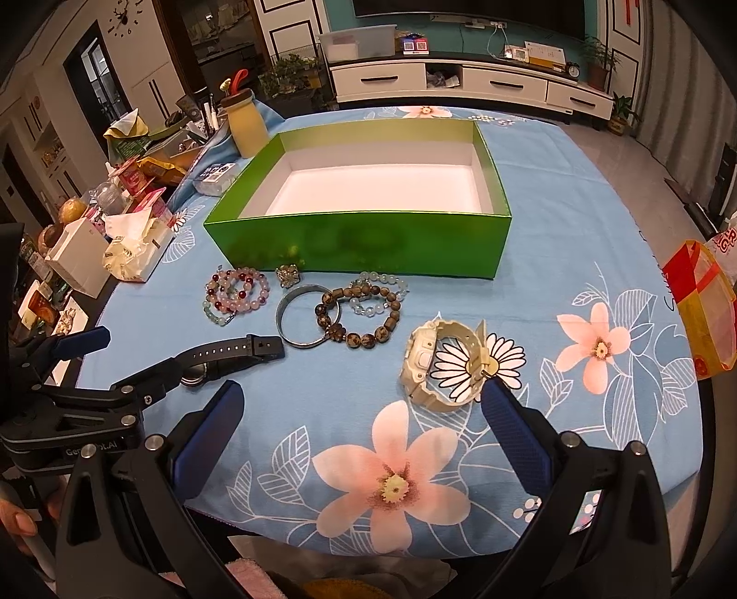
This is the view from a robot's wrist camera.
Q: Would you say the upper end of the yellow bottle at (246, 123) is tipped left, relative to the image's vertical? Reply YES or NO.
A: YES
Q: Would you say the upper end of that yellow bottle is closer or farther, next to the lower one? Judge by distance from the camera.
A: Closer
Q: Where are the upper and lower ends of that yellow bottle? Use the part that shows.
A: (235, 93) and (257, 155)
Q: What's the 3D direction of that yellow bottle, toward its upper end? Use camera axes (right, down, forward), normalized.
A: x=-0.14, y=-0.61, z=-0.78
